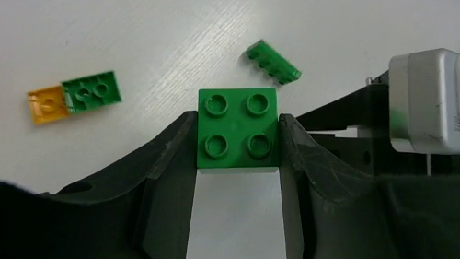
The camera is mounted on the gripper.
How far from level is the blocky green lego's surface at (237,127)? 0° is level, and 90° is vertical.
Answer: 20 degrees.
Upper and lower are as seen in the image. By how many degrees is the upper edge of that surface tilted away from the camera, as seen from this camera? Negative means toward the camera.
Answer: 11
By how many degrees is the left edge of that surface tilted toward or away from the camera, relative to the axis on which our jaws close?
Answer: 3 degrees toward.
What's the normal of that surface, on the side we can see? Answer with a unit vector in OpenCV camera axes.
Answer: x=-0.01, y=-0.18, z=-0.98
